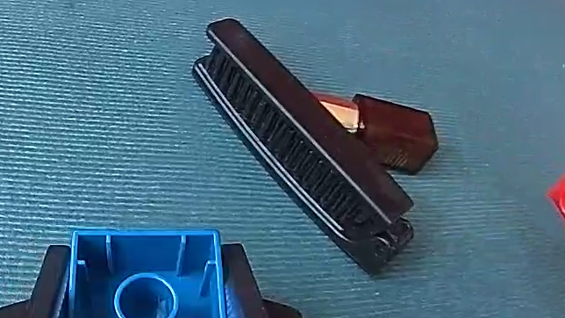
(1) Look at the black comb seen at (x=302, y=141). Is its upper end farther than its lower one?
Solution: Yes.
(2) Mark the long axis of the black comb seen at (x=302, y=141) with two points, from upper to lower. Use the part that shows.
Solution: (x=199, y=34) and (x=400, y=251)
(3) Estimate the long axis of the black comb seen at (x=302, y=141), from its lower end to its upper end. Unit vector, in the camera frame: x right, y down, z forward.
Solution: [-0.66, -0.72, 0.22]
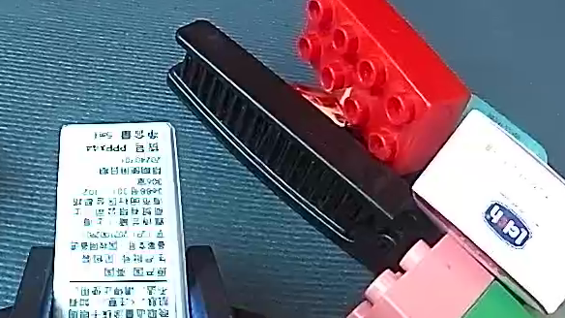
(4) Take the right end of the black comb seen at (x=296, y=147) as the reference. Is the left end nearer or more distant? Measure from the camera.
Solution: More distant.
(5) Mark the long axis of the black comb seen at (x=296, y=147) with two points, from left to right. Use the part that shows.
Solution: (x=171, y=37) and (x=415, y=261)
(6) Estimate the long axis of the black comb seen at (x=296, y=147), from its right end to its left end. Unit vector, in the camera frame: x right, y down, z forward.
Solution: [-0.70, -0.65, 0.29]
